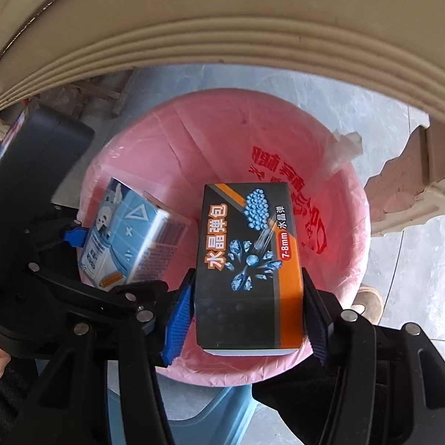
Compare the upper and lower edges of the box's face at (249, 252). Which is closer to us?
Lower.

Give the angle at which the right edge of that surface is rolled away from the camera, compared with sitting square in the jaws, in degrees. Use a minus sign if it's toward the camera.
-4

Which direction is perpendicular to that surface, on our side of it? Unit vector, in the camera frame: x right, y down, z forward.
(-0.16, -0.51, -0.84)

